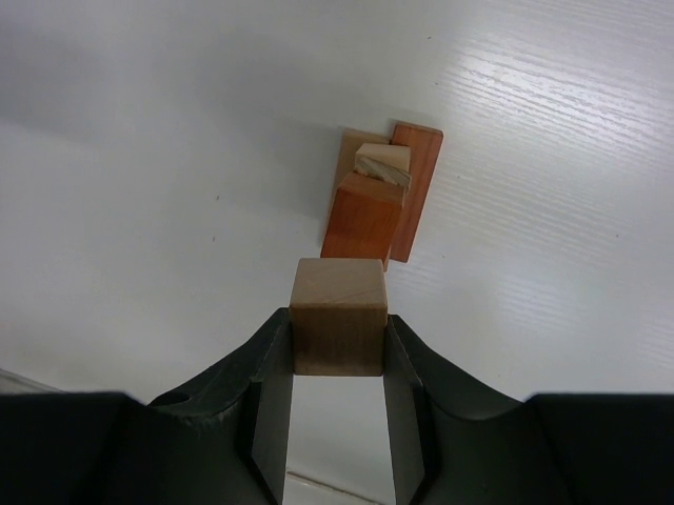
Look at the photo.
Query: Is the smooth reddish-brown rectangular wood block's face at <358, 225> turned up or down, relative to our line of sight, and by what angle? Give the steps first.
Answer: Normal (right, down, forward): [-0.28, 0.38, -0.88]
Result: down by 19°
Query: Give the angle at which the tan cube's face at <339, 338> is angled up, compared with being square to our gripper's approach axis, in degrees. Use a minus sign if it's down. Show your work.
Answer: Normal (right, down, forward): [-0.03, 0.42, -0.91]
Fingers: [0.00, -0.75, 0.67]
Result: 24
